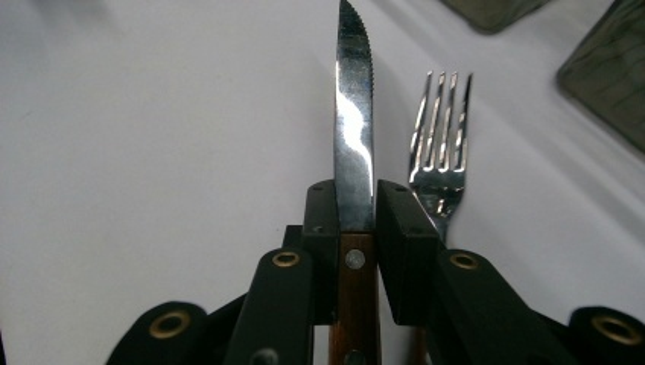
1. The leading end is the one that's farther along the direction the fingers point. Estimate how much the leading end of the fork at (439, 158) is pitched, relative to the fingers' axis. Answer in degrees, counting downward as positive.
-48
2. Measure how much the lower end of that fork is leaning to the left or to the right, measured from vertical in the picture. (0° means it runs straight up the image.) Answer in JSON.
{"direction": "none", "degrees": 0}
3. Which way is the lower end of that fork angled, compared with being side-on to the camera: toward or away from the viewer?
toward
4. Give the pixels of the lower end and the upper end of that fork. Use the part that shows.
(438, 242) and (440, 71)
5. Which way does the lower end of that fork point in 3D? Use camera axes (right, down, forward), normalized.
x=-0.15, y=0.90, z=-0.40
